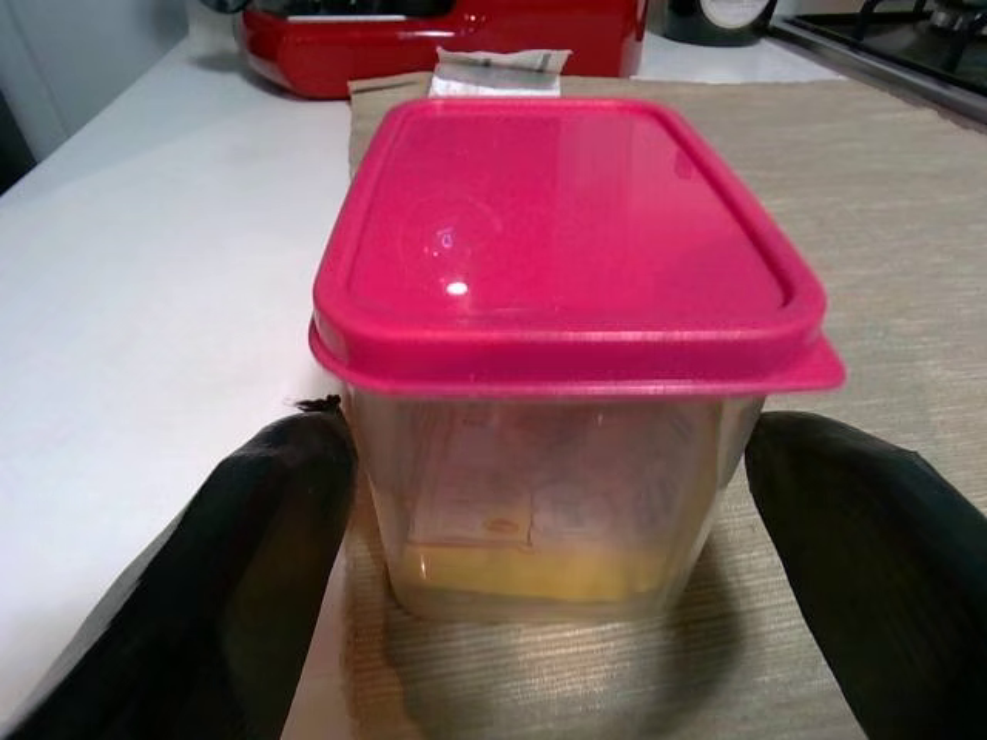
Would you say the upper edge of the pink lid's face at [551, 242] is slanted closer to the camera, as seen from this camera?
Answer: No
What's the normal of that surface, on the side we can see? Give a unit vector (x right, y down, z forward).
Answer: x=0.00, y=-0.76, z=-0.65
